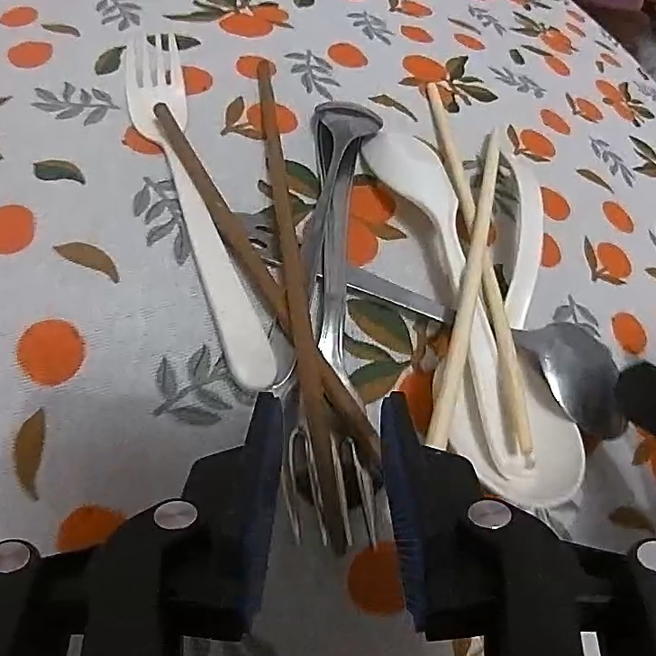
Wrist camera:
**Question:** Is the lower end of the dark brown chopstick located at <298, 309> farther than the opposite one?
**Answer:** No

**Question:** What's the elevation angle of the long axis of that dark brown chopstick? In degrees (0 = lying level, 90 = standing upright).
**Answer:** 0°

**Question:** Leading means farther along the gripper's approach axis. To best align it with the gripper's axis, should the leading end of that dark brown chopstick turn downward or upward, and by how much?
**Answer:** Turn it down by 42°

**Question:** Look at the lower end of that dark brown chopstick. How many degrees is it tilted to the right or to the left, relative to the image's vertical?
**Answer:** Right by 9°

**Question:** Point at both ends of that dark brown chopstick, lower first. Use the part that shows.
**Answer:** <340, 554> and <262, 62>

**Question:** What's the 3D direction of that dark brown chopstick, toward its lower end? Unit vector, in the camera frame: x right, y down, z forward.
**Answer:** [0.16, 0.88, -0.45]

